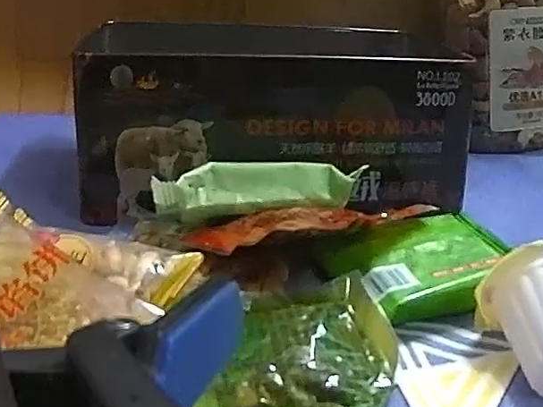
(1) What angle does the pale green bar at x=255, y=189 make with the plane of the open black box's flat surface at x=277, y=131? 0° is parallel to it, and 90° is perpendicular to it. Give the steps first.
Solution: Ends: right x=358, y=178; left x=151, y=199
Axis, left to right (right, down, forward): x=0.99, y=-0.11, z=0.10
Other normal: x=0.14, y=0.37, z=-0.92
Result: 0°
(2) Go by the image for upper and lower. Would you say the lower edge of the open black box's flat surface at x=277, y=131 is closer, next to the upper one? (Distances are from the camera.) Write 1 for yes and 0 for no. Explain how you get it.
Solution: Normal (right, down, forward): x=0.14, y=0.37, z=-0.92
Result: 0
